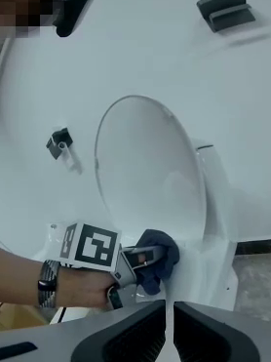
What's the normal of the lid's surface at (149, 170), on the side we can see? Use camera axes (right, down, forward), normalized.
[-0.64, 0.15, -0.75]
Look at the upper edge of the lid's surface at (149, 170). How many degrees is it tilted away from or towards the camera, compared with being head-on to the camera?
Towards by 6°
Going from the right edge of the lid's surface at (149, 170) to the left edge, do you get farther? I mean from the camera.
Yes
